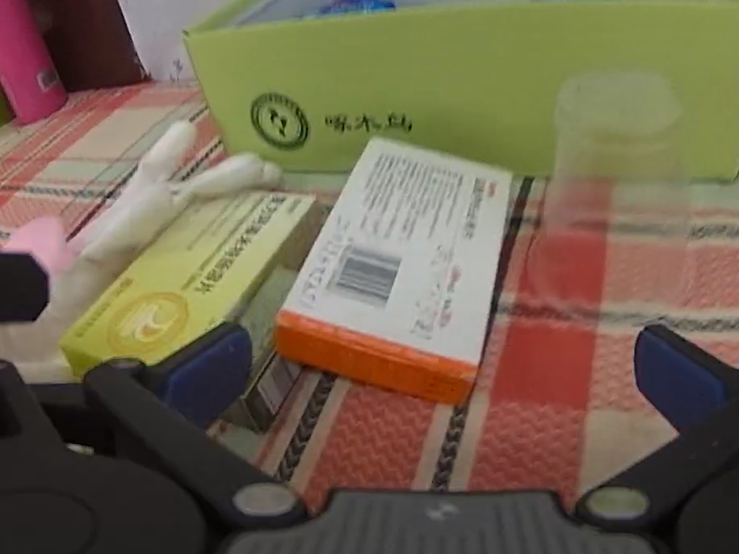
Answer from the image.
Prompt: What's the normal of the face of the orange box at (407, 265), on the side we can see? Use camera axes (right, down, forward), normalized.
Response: [0.10, -0.67, -0.74]

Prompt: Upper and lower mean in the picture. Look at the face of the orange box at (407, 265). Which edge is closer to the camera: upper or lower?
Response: lower

